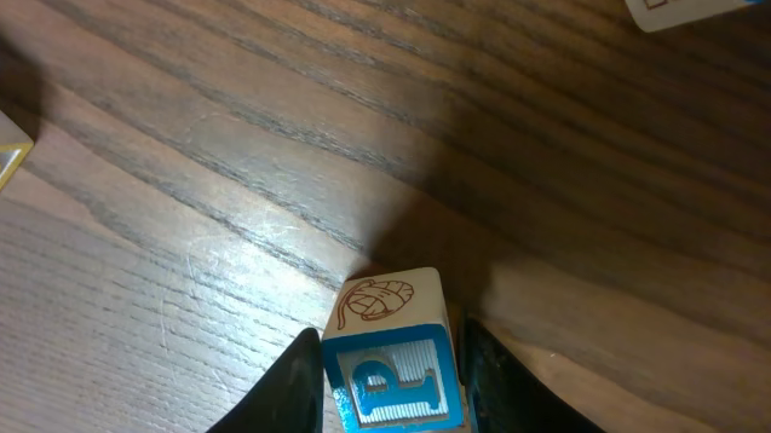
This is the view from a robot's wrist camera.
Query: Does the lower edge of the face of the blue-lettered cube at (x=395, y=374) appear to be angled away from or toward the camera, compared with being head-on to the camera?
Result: away from the camera
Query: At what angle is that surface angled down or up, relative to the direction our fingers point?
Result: up by 14°
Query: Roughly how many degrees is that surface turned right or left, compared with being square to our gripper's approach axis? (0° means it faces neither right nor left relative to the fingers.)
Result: left by 1°
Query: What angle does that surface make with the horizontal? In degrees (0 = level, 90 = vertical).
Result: 7°
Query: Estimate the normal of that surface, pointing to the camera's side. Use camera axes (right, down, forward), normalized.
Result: [-0.01, 0.19, -0.98]
